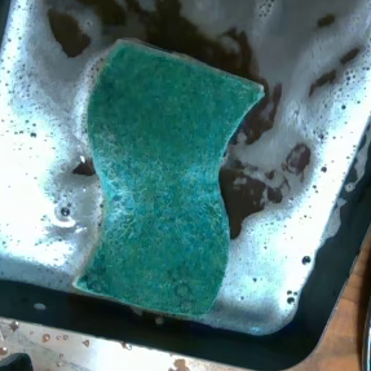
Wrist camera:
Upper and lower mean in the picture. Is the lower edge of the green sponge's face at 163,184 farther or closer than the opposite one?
farther
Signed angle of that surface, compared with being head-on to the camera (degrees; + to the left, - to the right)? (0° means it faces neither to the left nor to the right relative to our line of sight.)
-2
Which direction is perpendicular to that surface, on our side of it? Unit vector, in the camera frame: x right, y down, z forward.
x=0.09, y=0.15, z=-0.98
